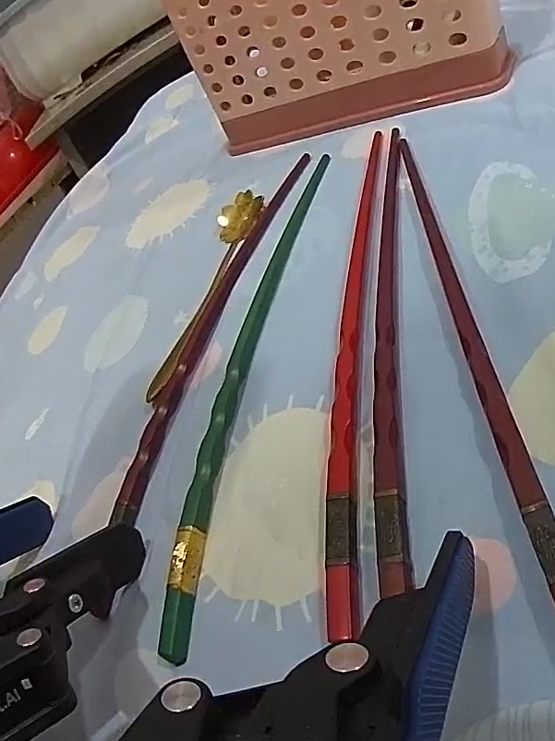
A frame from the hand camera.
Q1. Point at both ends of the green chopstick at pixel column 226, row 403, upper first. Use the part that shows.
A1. column 328, row 155 and column 171, row 664

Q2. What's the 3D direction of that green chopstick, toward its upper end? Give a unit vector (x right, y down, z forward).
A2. [0.23, -0.77, 0.59]

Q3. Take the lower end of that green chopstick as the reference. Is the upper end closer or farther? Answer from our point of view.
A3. Farther.

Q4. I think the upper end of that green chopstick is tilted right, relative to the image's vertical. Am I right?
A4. Yes.

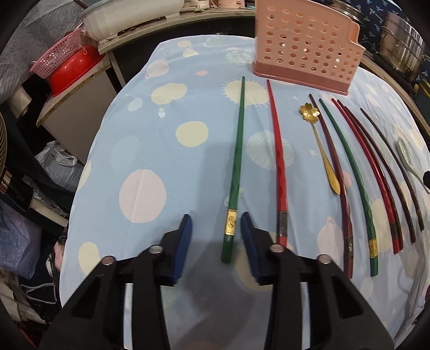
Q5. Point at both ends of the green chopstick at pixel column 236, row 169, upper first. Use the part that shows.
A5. column 243, row 76 and column 224, row 262

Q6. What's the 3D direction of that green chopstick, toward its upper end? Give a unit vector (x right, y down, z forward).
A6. [0.15, -0.87, 0.47]

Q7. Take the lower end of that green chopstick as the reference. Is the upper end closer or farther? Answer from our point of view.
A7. Farther.

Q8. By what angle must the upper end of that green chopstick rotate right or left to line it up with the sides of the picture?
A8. Turn it 6 degrees left.

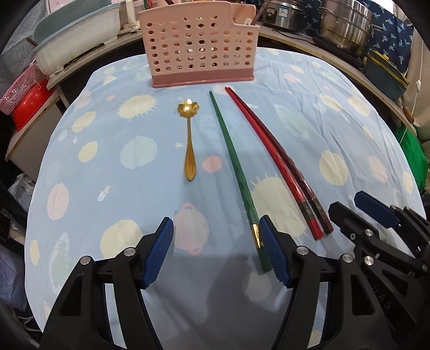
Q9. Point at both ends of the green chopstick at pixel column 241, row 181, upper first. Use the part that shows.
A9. column 210, row 91 and column 266, row 271

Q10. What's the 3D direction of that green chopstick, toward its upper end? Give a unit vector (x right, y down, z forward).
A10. [-0.19, -0.84, 0.51]

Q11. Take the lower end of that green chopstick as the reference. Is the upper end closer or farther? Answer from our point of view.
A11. Farther.

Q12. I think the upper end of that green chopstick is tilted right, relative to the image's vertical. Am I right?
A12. No.

